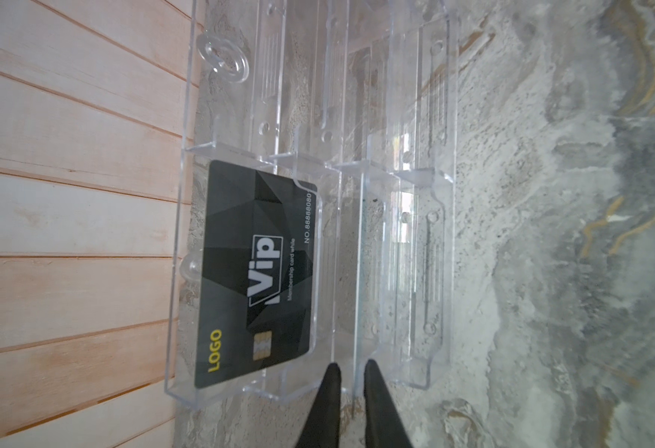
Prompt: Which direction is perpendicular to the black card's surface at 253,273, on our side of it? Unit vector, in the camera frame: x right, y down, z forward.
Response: [0.63, -0.02, -0.78]

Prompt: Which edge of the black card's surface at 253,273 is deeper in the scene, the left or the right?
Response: Right

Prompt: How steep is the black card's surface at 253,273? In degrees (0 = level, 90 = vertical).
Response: 75°

